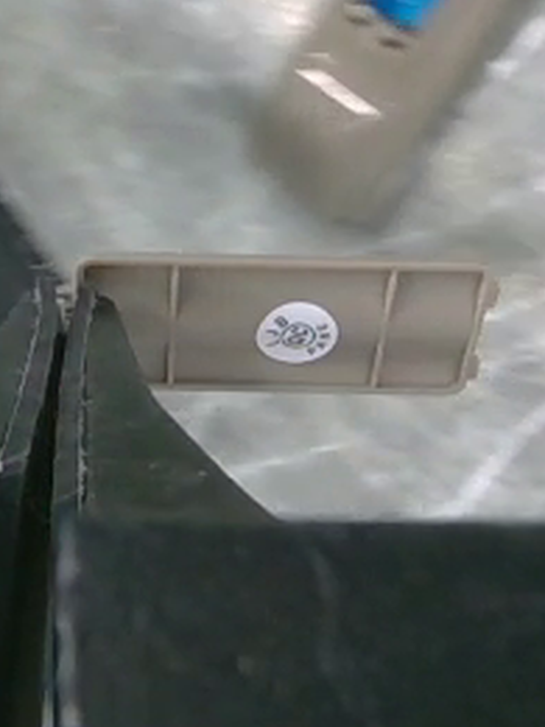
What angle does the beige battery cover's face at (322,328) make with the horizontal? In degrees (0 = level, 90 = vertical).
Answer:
44°.
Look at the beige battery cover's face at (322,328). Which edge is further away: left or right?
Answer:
The right edge.
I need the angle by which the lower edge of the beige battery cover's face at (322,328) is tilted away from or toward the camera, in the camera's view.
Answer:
Away from the camera by 33°.
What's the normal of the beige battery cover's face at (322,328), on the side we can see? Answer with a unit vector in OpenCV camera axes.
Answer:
(0.11, 0.56, -0.82)
